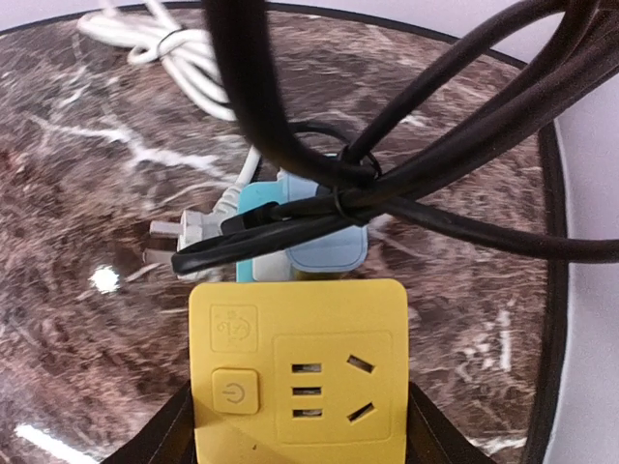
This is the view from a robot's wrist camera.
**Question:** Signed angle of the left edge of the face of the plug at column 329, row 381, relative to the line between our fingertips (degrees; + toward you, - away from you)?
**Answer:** 1

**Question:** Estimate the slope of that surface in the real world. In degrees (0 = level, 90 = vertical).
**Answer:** 2 degrees

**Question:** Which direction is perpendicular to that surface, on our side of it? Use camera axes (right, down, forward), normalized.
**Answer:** x=0.03, y=-0.21, z=-0.98

